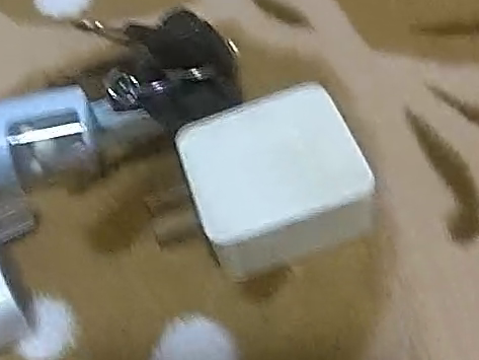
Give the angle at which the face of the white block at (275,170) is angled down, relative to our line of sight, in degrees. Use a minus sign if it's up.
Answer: -34
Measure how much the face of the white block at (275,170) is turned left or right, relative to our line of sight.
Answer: 8 deg left
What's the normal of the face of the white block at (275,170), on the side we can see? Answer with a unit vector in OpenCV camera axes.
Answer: x=-0.16, y=-0.55, z=-0.82
